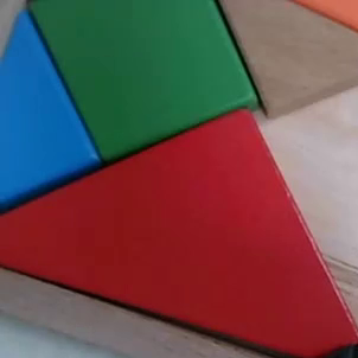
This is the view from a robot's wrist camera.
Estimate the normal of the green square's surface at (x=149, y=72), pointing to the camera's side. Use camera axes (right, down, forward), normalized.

(-0.21, -0.13, -0.97)

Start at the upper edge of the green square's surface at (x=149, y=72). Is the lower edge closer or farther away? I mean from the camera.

Closer.

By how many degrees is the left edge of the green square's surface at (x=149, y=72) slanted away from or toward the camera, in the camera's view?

14 degrees away.

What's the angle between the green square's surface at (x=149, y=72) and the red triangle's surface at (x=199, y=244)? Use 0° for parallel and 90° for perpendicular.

2 degrees.

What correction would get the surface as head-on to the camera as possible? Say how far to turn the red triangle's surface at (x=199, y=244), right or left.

Turn it 11 degrees right.

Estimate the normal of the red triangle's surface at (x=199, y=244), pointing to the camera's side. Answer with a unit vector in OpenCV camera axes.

(-0.22, -0.16, -0.96)

